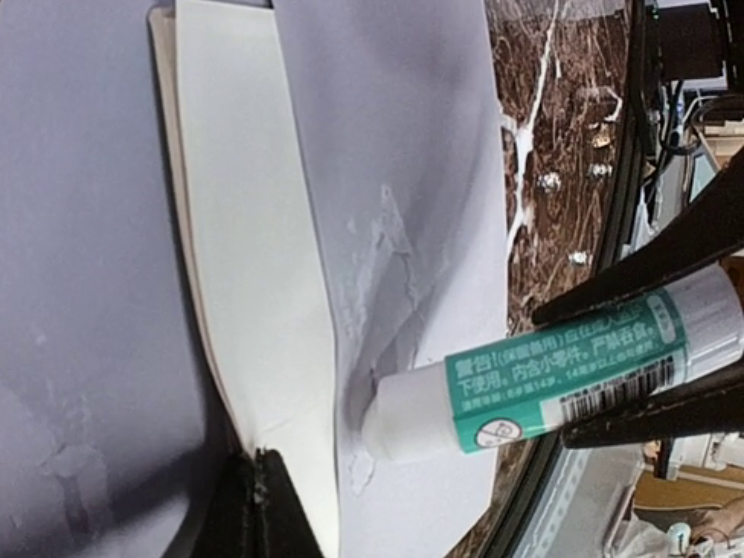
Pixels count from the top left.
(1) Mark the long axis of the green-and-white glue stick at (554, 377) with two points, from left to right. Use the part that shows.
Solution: (362, 428) and (739, 301)
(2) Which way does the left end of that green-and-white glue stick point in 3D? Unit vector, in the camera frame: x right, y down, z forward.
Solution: (-0.92, 0.30, 0.27)
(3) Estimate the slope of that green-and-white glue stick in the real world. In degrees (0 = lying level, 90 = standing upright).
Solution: 57°
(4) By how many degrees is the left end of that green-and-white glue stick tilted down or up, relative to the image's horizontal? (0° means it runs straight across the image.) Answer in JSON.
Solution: {"direction": "down", "degrees": 19}
